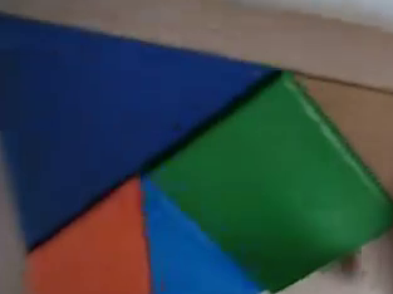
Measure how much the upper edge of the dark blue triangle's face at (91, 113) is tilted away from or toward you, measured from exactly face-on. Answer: toward by 24 degrees
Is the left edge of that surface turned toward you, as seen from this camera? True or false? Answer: false
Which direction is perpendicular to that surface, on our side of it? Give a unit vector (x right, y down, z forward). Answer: x=-0.33, y=0.39, z=-0.86
